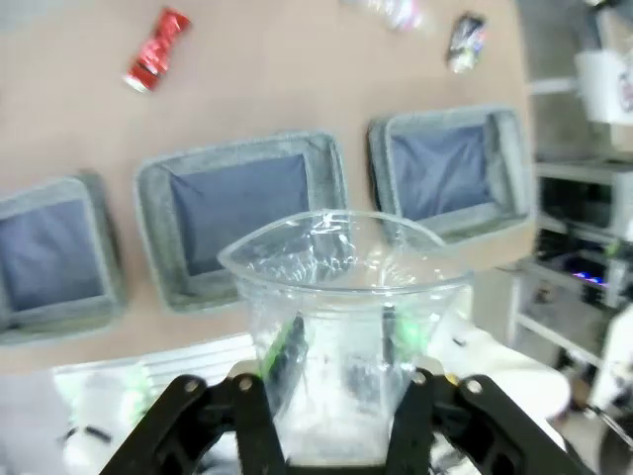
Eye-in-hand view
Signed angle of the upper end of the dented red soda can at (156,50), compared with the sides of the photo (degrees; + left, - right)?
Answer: -29
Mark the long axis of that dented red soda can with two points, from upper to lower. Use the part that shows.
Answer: (178,12) and (136,90)
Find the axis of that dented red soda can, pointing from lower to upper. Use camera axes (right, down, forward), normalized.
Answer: [0.43, -0.90, -0.11]
